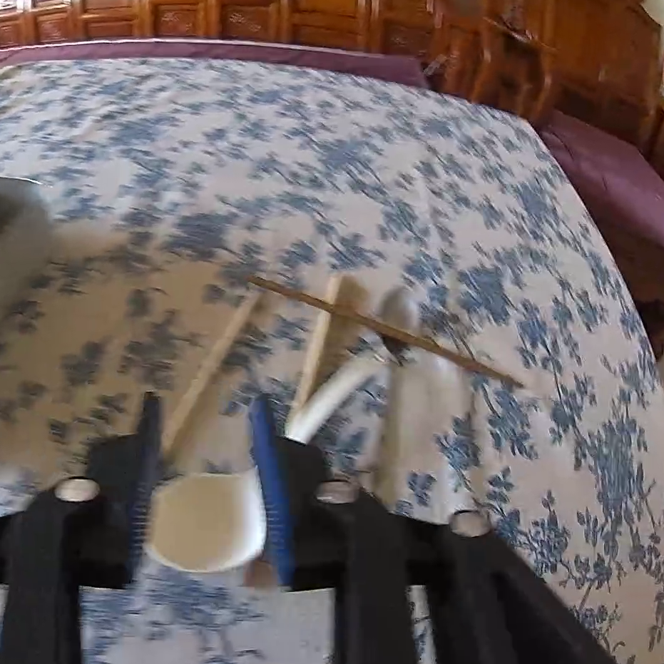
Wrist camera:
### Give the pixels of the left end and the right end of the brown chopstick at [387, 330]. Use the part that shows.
[248, 277] and [522, 385]

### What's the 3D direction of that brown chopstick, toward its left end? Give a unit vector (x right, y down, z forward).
[-0.93, -0.36, 0.03]

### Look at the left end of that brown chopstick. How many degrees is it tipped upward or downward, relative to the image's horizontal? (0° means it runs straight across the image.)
up by 22 degrees

